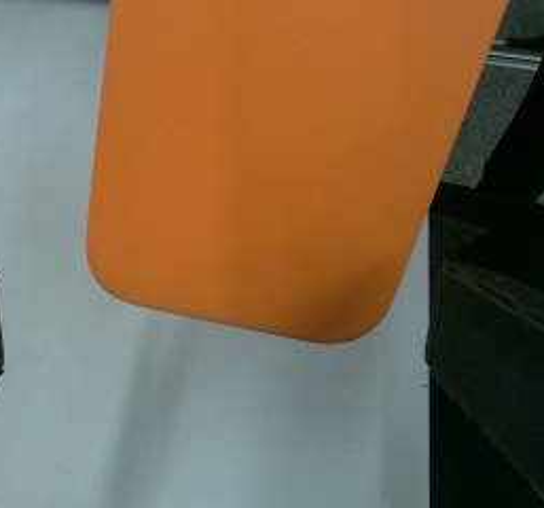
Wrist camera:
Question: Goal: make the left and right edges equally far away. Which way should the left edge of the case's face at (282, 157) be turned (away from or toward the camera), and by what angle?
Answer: turn it away from the camera by 6 degrees

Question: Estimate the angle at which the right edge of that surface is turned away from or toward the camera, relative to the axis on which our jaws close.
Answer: toward the camera by 7 degrees

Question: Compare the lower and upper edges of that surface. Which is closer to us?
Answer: the upper edge

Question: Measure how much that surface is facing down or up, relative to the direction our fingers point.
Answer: down by 2 degrees

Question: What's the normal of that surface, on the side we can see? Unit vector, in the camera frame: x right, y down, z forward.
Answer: [0.08, 0.34, -0.94]

